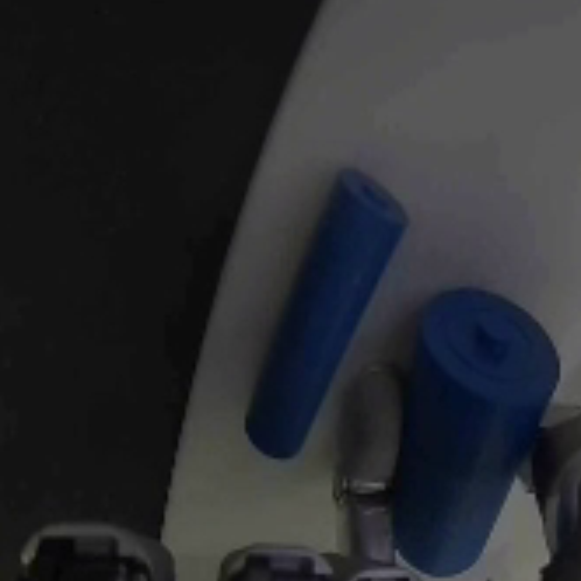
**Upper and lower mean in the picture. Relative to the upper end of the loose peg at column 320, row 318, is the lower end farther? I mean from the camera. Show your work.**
Ends: lower column 267, row 454; upper column 379, row 184
Axis, upper to lower (right, down, forward): x=-0.38, y=0.82, z=0.43
Result: Yes

